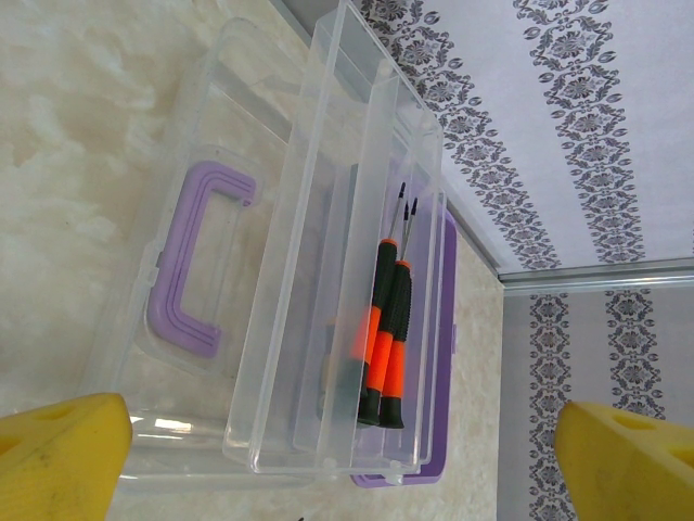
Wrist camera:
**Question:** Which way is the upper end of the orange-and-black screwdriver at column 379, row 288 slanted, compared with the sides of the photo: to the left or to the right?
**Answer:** to the right

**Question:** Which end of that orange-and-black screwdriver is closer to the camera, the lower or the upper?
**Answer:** the lower end

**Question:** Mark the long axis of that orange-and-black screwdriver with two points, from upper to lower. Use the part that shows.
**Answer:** column 403, row 182 and column 355, row 394

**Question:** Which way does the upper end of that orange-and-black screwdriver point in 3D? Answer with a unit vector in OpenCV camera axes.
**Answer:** [0.23, -0.79, 0.56]

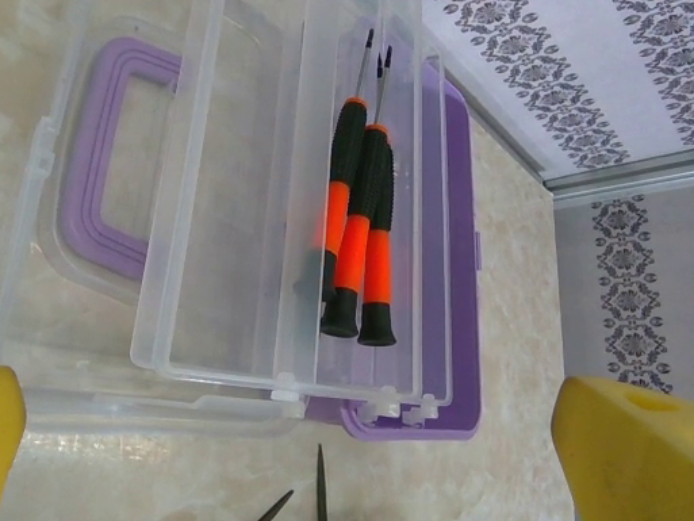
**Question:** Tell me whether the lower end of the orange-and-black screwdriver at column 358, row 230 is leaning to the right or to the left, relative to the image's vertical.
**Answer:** to the left

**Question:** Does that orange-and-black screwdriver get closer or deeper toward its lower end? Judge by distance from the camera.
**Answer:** closer

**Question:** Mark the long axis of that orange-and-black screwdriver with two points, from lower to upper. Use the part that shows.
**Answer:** column 337, row 336 and column 378, row 123

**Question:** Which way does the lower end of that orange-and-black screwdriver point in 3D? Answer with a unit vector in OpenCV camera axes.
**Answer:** [-0.19, 0.92, -0.35]

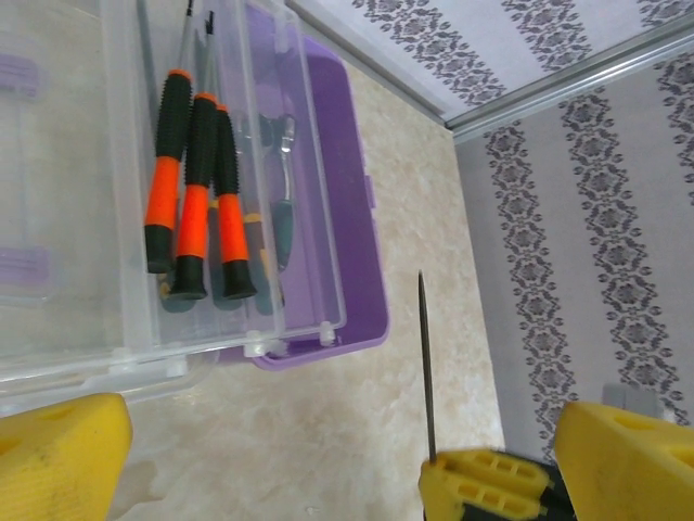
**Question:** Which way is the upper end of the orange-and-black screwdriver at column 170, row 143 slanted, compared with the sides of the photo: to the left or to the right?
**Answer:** to the right

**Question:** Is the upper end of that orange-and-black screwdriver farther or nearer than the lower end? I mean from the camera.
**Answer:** farther

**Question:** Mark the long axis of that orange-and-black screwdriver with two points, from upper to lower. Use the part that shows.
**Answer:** column 192, row 0 and column 151, row 273

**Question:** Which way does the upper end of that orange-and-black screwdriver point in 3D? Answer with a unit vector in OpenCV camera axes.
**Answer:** [-0.01, -0.94, 0.33]

